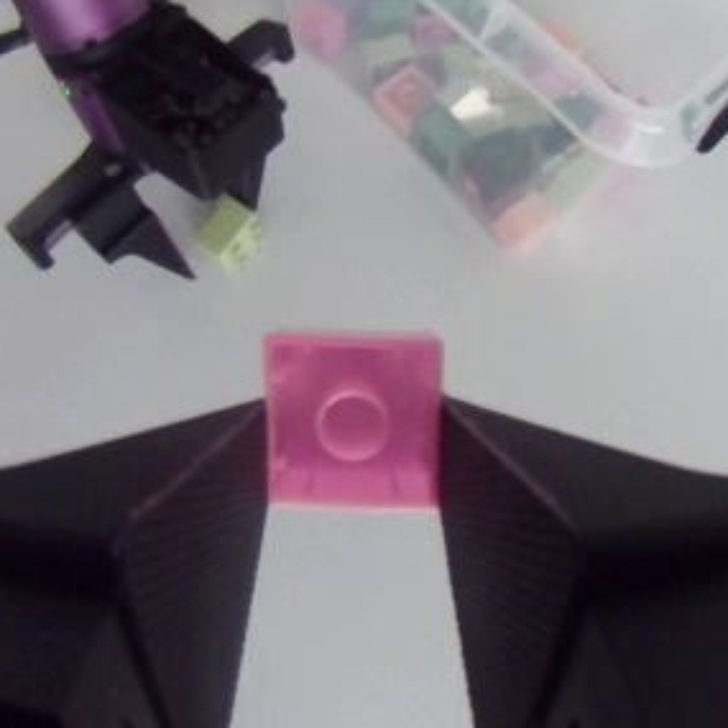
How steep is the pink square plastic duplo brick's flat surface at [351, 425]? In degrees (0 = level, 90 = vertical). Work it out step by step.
Normal (right, down, forward): x=-0.06, y=0.09, z=-0.99
Up: x=0.00, y=-0.20, z=-0.98
Result: 17 degrees.

